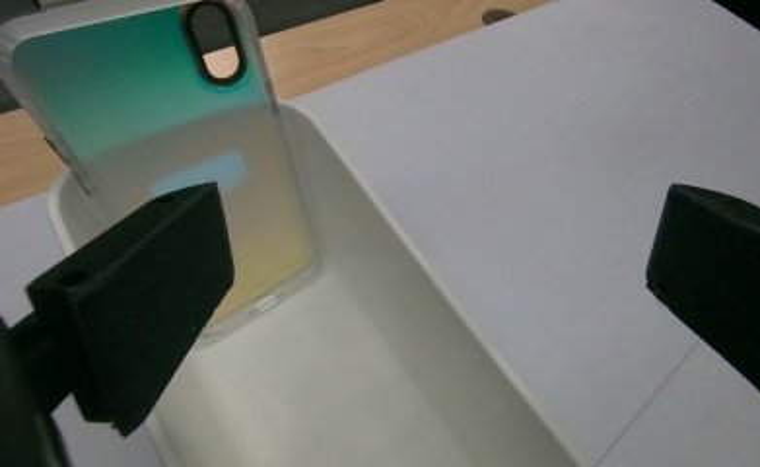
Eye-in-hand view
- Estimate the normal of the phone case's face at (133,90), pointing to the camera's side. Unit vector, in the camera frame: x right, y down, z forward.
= x=0.63, y=0.60, z=-0.50
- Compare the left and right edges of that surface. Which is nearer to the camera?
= left
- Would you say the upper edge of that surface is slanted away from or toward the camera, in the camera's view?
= toward
